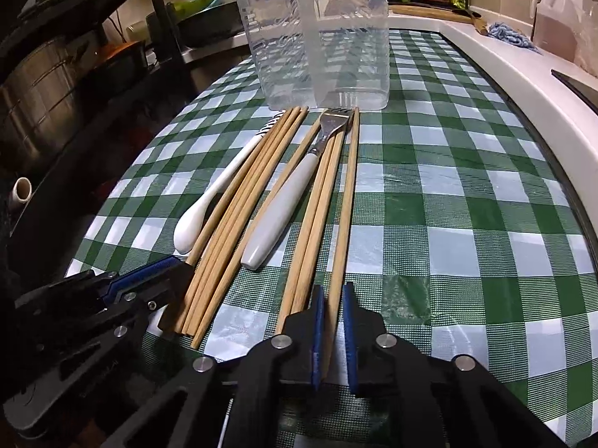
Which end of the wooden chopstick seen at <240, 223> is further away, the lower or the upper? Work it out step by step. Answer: Ends: upper <306, 107>; lower <189, 345>
Axis, lower to upper (right, down, forward): x=0.28, y=-0.79, z=0.55
Result: Upper
